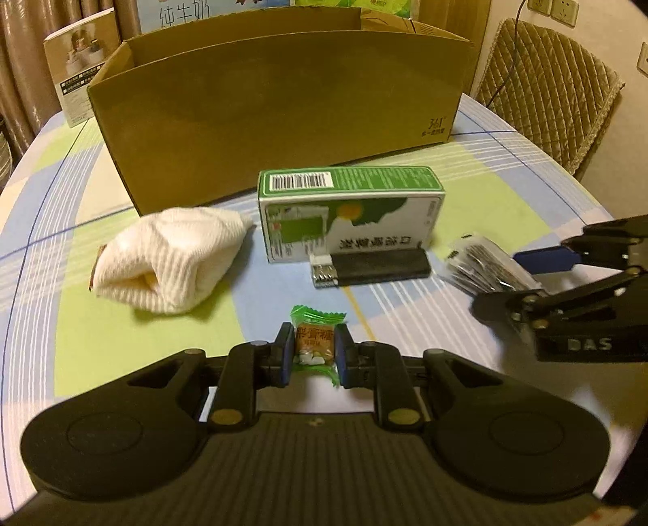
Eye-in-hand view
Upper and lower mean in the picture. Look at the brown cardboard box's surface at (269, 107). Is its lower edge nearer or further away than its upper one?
Further away.
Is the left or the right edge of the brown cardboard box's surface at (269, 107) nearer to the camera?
Left.
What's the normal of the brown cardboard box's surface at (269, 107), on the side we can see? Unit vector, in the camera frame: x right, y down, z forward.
(0.44, 0.74, -0.50)
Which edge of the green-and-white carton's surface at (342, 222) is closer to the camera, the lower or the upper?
Upper.
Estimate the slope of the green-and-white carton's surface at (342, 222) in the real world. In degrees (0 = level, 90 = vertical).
85°.
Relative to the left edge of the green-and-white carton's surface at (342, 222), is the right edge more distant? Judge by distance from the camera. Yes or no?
Yes.
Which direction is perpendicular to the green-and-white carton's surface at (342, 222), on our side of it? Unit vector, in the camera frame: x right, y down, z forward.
(0.12, 0.75, -0.65)
